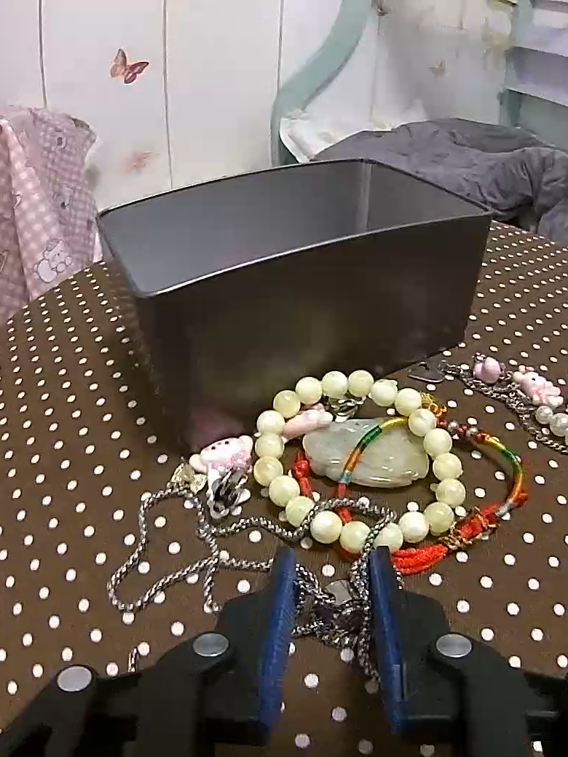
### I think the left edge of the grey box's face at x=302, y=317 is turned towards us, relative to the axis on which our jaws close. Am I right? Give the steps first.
Normal (right, down, forward): [0.49, 0.56, -0.67]
Line between the fingertips: [1.00, 0.00, -0.09]
Result: Yes.

